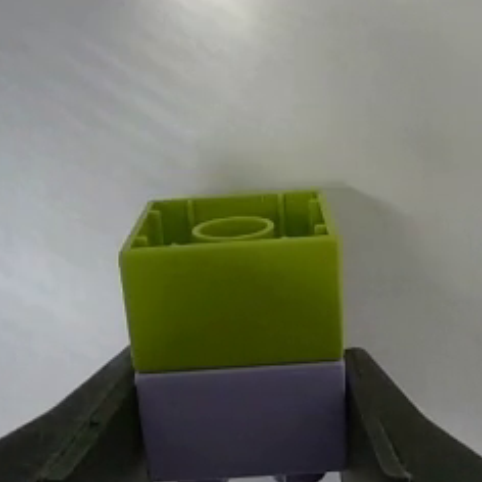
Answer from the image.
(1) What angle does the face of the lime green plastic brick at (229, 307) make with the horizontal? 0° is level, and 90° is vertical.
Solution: 4 degrees
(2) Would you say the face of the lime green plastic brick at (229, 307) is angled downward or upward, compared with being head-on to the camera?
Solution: down
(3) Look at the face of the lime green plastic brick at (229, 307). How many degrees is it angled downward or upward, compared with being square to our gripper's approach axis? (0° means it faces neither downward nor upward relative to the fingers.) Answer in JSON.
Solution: {"direction": "up", "degrees": 32}
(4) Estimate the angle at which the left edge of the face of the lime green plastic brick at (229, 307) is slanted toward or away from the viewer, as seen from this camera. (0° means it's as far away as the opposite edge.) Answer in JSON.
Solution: {"direction": "away", "degrees": 2}
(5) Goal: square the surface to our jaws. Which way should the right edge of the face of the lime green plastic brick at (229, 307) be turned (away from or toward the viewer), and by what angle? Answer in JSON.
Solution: {"turn": "toward", "degrees": 2}
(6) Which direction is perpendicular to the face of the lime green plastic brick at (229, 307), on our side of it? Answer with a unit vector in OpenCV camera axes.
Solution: [-0.03, 0.29, -0.96]
